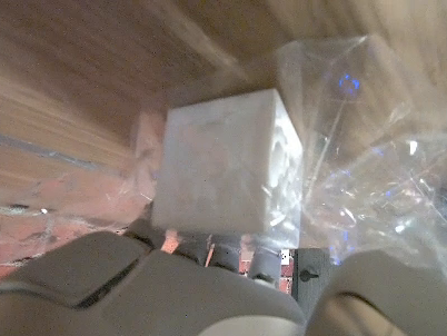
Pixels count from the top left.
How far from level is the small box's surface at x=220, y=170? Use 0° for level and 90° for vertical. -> 85°.
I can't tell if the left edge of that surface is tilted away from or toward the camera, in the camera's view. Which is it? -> Away from the camera.
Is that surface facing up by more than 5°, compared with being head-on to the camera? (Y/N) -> Y
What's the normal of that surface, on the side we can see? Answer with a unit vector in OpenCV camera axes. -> [-0.48, -0.27, -0.84]
